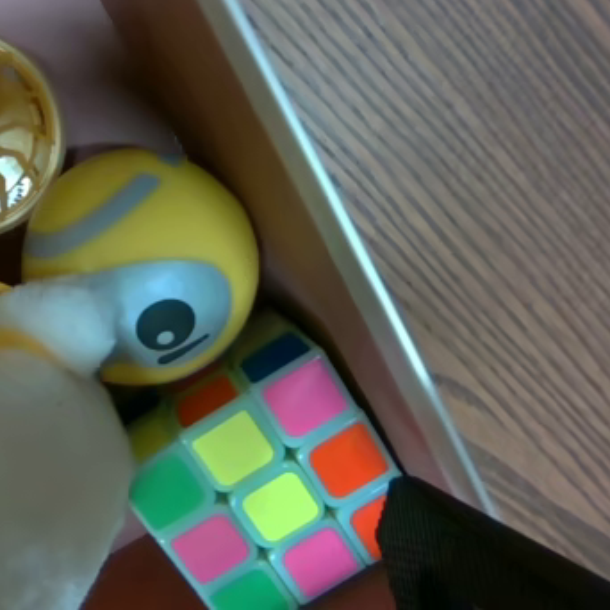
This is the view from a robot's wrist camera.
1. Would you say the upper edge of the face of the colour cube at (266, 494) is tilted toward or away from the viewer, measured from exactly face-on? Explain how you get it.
Normal (right, down, forward): (0.34, 0.22, -0.92)
Result: toward
